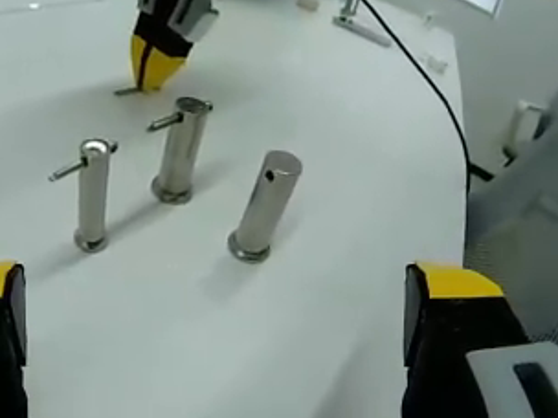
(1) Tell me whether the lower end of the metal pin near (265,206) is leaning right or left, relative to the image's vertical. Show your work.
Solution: Ends: lower (242,260); upper (287,152)
Result: Left.
